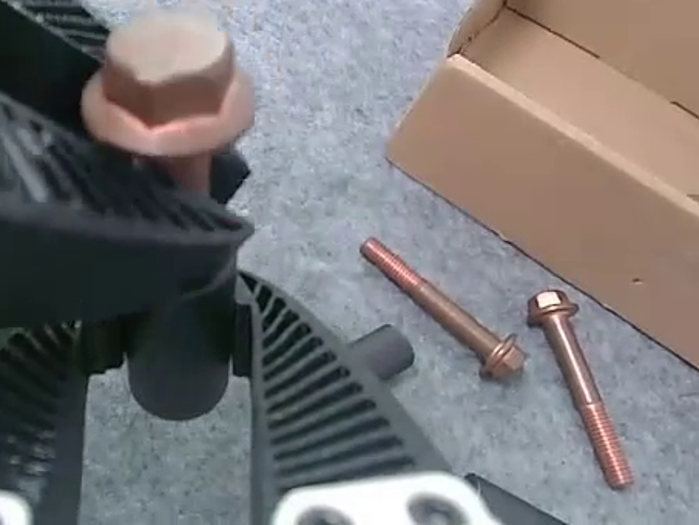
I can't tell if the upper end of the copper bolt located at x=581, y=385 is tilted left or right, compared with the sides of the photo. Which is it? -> left
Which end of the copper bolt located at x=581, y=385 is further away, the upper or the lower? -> the upper end
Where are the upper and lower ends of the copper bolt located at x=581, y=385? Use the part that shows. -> x=543, y=291 and x=622, y=488
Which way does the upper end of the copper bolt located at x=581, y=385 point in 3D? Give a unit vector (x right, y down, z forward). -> x=-0.22, y=-0.90, z=0.36
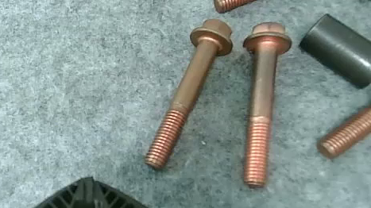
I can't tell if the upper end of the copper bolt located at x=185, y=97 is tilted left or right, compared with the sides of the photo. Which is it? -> right
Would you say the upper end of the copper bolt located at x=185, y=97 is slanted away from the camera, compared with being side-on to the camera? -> yep
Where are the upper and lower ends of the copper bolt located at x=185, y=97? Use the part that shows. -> x=221, y=21 and x=152, y=167
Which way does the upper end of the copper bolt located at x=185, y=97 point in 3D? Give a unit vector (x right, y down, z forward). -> x=0.39, y=-0.85, z=0.37
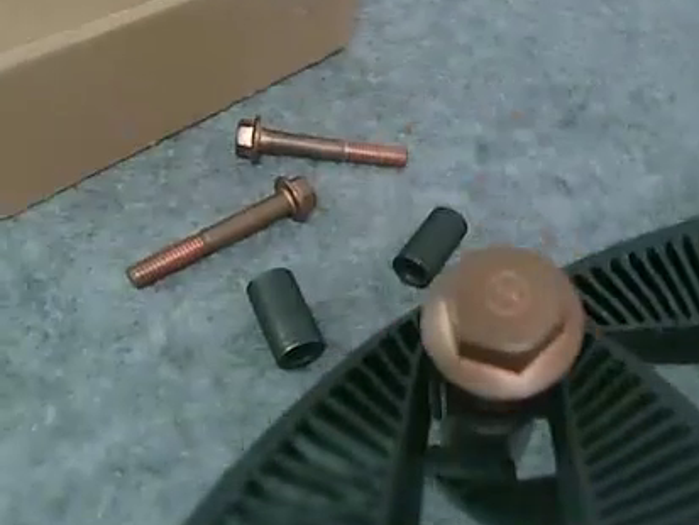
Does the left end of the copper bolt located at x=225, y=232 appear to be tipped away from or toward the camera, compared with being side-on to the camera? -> toward the camera
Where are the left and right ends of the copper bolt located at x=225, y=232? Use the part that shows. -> x=130, y=280 and x=312, y=188
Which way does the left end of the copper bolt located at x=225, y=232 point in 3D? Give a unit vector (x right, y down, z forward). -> x=-0.80, y=0.48, z=-0.37
